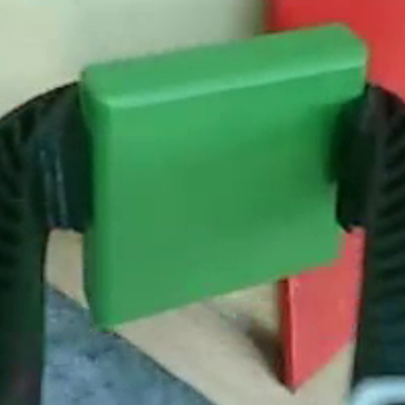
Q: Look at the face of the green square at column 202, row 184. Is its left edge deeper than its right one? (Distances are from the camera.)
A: no
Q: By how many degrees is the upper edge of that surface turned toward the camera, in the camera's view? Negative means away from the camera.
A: 39
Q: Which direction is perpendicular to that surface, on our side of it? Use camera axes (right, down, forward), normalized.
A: [0.30, 0.61, -0.73]
